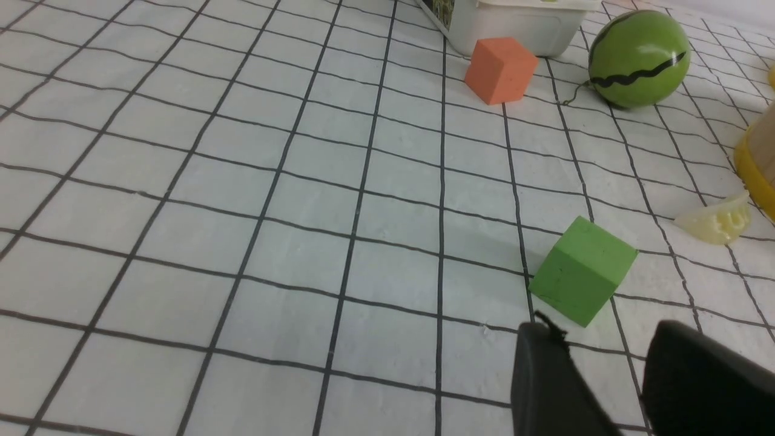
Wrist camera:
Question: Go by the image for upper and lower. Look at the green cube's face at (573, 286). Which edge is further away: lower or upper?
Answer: lower

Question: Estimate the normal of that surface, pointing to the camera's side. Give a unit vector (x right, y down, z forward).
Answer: [-0.58, 0.42, -0.70]

